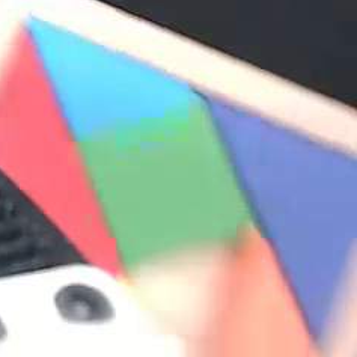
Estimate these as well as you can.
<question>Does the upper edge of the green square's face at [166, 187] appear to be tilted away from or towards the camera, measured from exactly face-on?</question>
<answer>towards</answer>
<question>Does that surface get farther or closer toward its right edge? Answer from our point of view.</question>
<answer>farther</answer>
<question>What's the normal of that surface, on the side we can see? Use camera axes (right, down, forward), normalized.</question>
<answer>x=0.31, y=0.15, z=-0.94</answer>
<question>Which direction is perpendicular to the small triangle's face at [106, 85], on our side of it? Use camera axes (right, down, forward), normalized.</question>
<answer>x=0.30, y=0.12, z=-0.95</answer>
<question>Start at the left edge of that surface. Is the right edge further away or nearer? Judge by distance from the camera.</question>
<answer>further away</answer>
